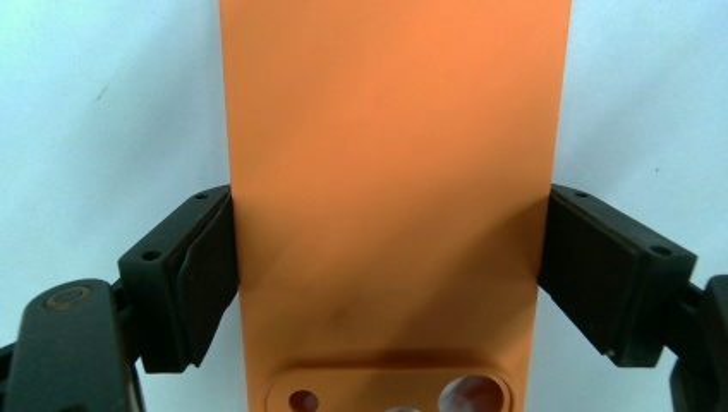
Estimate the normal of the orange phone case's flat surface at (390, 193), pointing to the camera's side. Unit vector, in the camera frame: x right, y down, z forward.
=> (0.02, 0.22, -0.98)
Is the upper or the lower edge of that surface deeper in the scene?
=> lower
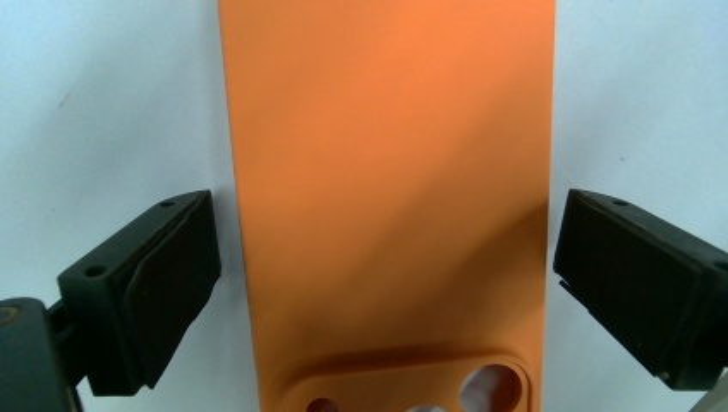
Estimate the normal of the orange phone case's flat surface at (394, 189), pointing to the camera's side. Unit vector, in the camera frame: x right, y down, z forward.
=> (0.10, 0.15, -0.98)
